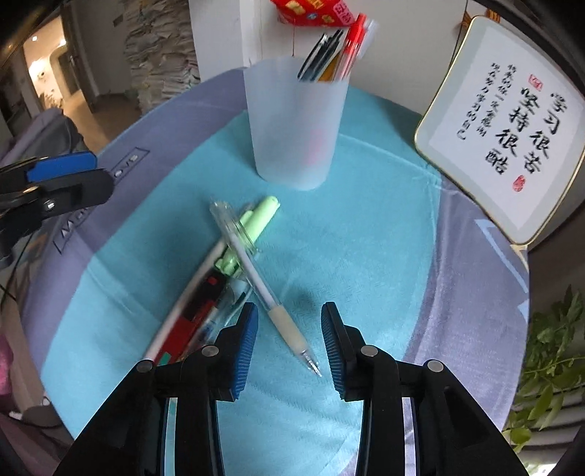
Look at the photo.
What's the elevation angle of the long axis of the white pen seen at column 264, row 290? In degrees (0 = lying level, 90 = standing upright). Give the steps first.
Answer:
Ends: upper column 215, row 201; lower column 319, row 377
Axis, lower to upper (right, down, forward): x=-0.53, y=-0.79, z=0.32
Up: x=0.03, y=-0.51, z=-0.86
Result: 6°
